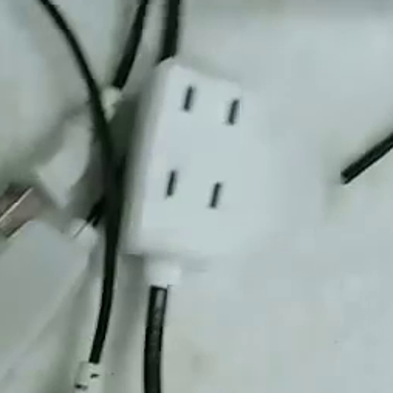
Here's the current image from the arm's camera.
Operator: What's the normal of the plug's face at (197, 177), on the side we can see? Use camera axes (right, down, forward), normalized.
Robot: x=0.30, y=-0.14, z=-0.95
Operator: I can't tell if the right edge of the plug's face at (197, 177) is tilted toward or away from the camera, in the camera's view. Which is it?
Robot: Away.
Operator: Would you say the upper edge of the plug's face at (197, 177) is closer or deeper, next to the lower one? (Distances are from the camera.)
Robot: Deeper.
